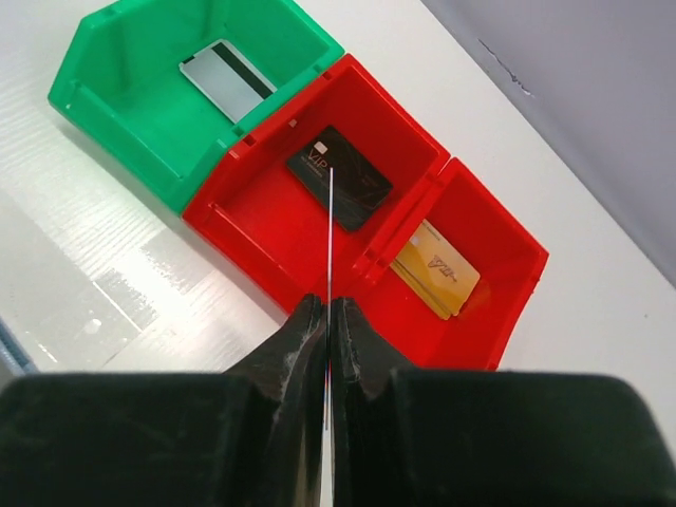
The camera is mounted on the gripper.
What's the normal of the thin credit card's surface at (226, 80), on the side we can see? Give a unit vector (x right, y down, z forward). [0.34, -0.26, -0.90]
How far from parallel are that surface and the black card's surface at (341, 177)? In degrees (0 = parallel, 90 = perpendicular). 3 deg.
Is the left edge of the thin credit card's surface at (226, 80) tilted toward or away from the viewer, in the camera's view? Toward.
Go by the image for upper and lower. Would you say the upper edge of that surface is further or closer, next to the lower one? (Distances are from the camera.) Further.
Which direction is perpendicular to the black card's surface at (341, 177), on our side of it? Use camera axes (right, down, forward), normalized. [0.37, -0.22, -0.90]
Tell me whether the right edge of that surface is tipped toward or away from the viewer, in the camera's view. Away.
